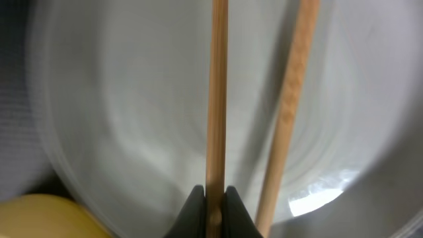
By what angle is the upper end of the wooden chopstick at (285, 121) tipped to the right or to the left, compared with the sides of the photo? To the right by 12 deg.
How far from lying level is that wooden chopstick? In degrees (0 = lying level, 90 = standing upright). 2 deg.
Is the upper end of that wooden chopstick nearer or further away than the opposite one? Nearer.
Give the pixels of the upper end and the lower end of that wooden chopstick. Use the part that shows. (310, 0) and (260, 236)
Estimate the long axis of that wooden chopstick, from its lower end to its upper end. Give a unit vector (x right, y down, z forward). x=0.12, y=-0.96, z=-0.23
